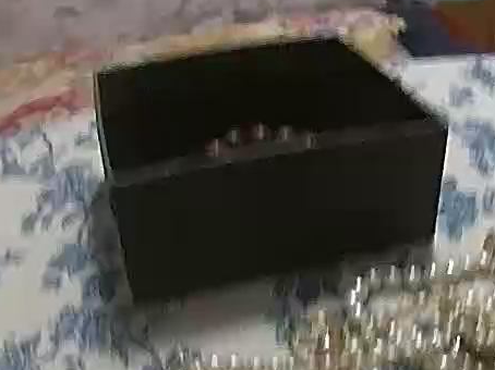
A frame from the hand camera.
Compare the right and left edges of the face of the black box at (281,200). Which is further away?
The right edge.
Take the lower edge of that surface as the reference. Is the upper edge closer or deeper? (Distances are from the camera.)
Closer.
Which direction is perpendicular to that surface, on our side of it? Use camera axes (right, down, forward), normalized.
(0.25, 0.47, -0.85)
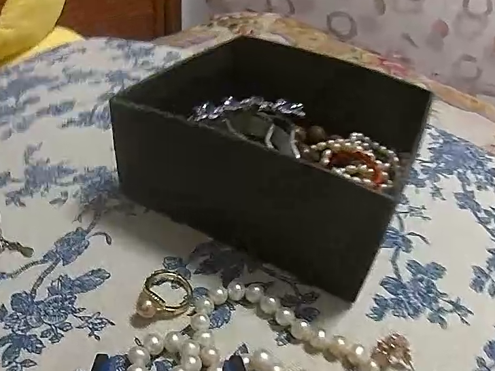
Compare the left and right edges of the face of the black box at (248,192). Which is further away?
The left edge.
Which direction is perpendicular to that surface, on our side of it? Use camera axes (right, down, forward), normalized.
(-0.48, 0.50, -0.72)
